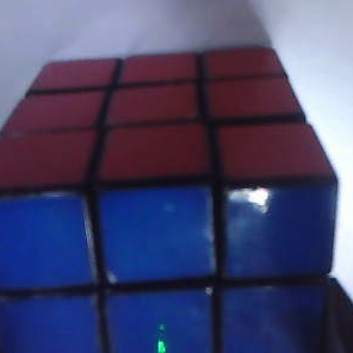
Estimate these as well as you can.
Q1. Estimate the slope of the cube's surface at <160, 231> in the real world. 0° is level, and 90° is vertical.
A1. 2 degrees

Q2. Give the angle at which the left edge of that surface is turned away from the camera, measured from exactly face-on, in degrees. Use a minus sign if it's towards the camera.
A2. 3

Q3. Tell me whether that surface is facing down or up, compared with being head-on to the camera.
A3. down

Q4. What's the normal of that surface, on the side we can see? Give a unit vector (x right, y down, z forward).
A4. x=-0.02, y=0.54, z=-0.84

